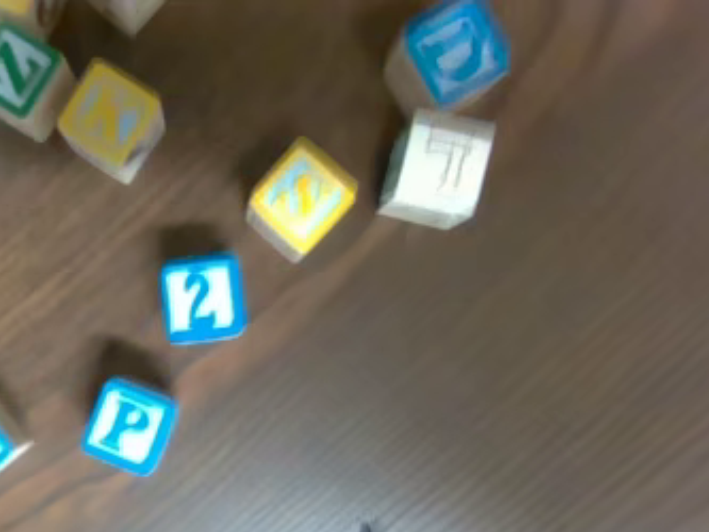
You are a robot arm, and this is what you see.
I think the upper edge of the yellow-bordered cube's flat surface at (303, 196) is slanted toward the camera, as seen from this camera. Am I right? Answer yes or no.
no
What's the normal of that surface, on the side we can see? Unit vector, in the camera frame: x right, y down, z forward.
x=0.16, y=-0.13, z=-0.98
